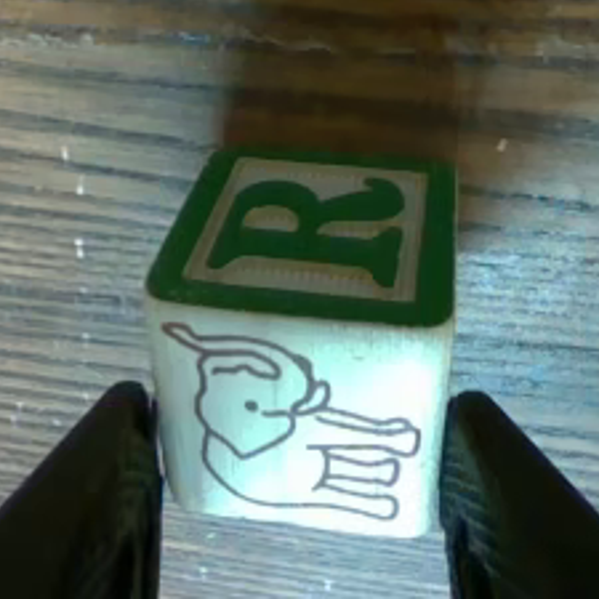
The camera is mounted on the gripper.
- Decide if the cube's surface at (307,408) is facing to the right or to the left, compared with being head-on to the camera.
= Left
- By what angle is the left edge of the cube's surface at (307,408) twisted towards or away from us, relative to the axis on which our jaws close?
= 7° away
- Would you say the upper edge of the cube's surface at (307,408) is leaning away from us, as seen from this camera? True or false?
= False
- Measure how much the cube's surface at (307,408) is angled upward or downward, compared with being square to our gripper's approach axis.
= 1° down
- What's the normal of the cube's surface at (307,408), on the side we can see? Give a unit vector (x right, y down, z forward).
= (-0.15, 0.60, -0.79)
